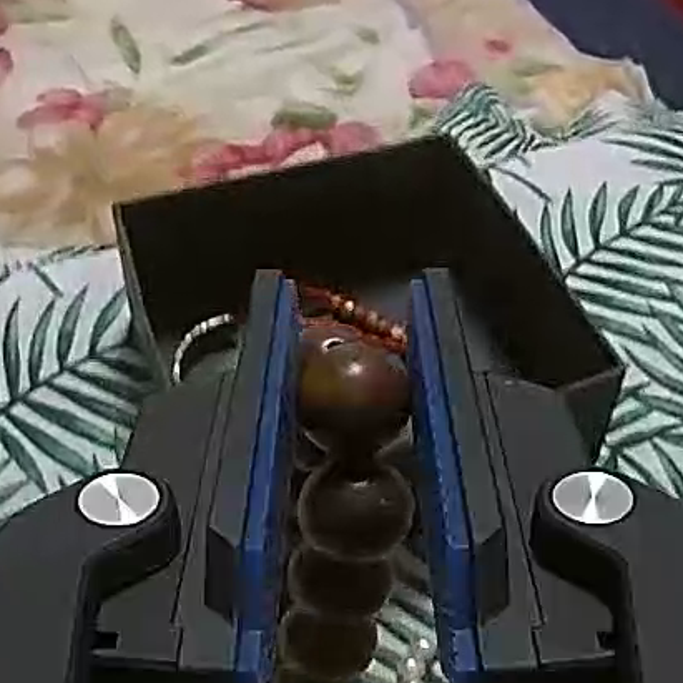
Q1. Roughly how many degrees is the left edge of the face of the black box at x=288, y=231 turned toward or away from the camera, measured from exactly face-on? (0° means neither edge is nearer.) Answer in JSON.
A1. {"direction": "toward", "degrees": 20}

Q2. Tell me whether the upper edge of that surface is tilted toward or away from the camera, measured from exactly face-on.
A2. Toward.

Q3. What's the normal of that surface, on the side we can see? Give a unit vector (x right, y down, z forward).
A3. x=0.35, y=0.53, z=-0.77

